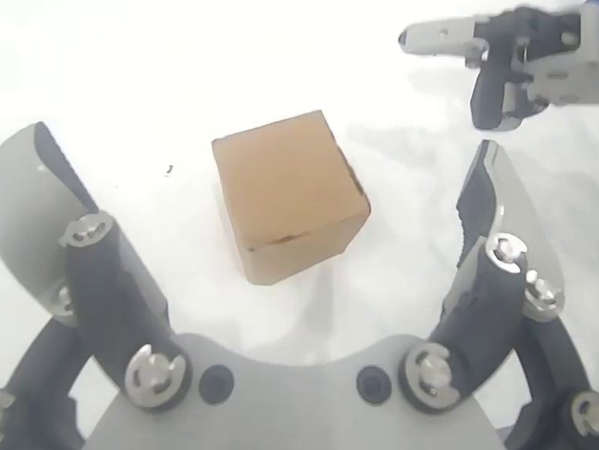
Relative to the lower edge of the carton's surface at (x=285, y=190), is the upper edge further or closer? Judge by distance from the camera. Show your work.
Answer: Normal (right, down, forward): (0.08, -0.28, -0.96)
Result: further
